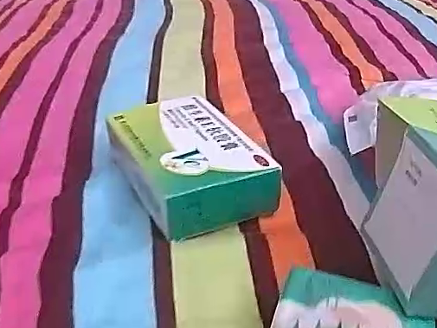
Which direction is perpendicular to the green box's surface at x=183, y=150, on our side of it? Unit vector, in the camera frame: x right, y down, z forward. (0.00, -0.83, -0.55)
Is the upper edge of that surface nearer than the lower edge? no
